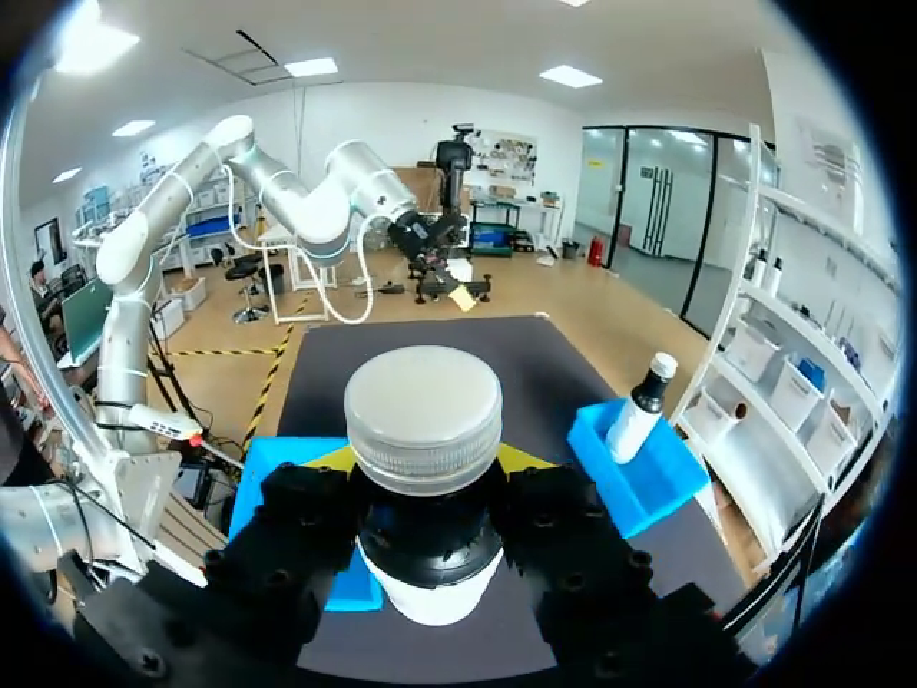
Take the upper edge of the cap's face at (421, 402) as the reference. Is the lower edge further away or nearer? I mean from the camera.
nearer
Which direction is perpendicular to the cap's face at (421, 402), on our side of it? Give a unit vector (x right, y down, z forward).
x=0.05, y=-0.79, z=-0.61
